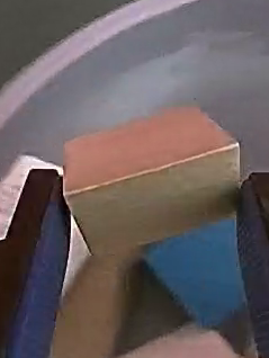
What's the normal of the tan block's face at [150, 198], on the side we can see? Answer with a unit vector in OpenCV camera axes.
x=0.21, y=0.75, z=-0.63
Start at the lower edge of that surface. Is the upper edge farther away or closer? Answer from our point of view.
Closer.
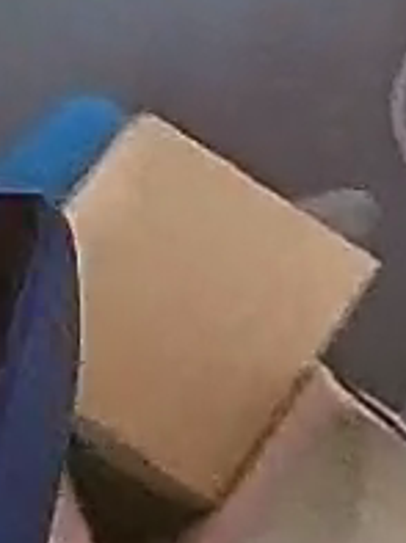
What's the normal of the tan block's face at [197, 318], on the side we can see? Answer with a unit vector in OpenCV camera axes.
x=0.09, y=-0.16, z=-0.98
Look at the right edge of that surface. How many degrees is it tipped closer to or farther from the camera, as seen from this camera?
Farther from the camera by 5°.
